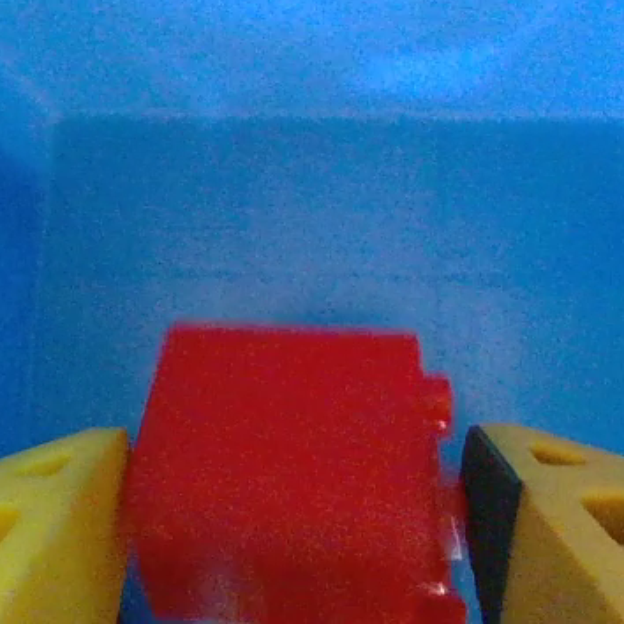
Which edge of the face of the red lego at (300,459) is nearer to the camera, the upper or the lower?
lower

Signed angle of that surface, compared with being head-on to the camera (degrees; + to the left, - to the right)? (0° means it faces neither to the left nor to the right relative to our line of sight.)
4

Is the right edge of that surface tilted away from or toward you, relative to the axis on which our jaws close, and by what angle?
toward by 3 deg

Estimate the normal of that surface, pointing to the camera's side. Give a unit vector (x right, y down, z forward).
x=-0.05, y=-0.60, z=-0.80

